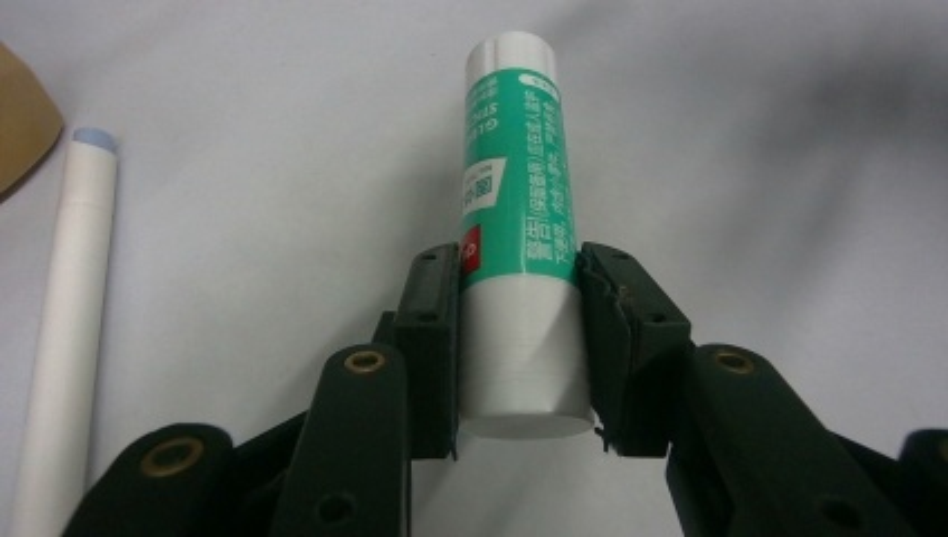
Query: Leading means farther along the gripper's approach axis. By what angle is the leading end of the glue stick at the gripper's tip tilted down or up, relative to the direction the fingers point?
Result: 47 degrees up
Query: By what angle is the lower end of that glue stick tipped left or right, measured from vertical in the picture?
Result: 3 degrees right
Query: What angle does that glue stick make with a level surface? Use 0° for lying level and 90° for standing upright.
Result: 2 degrees
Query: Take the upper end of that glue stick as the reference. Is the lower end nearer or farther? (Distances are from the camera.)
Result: nearer
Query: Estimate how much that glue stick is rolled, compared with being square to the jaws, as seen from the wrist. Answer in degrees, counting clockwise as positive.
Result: 0
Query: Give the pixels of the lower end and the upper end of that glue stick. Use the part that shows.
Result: (x=528, y=437) and (x=509, y=32)
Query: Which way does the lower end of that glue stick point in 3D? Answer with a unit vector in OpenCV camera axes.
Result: x=0.00, y=0.90, z=-0.44
